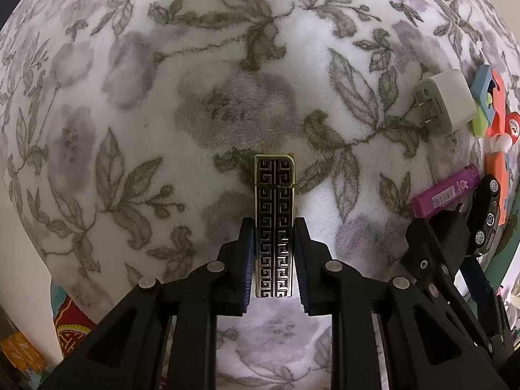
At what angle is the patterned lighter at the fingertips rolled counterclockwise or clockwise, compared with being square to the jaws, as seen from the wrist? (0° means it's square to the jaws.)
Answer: 1° counterclockwise
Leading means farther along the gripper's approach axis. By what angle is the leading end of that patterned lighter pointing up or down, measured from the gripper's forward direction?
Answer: 75° up
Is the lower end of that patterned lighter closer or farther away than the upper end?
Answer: Farther away
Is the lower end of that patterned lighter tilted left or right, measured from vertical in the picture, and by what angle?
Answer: 0°
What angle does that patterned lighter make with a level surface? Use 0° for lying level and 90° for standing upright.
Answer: 1°
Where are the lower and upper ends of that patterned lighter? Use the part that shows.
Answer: [274, 297] and [273, 154]
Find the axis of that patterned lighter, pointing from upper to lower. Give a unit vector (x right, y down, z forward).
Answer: [0.01, 0.99, 0.13]
